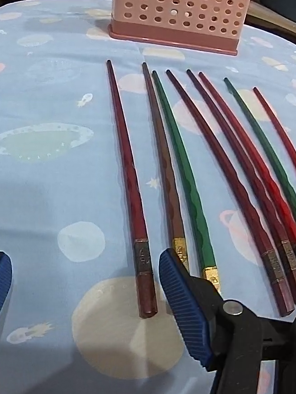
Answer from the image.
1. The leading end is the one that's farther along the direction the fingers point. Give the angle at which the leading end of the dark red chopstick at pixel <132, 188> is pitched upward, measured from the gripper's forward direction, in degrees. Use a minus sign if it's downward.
35
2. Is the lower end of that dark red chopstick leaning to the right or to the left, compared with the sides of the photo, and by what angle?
right by 9°
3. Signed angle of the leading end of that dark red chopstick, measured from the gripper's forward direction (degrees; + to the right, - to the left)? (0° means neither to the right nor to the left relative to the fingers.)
-1
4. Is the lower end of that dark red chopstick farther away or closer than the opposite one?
closer
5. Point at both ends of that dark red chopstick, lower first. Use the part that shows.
<149, 317> and <108, 60>
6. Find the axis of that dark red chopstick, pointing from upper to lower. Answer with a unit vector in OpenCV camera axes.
(0.16, 0.81, -0.57)
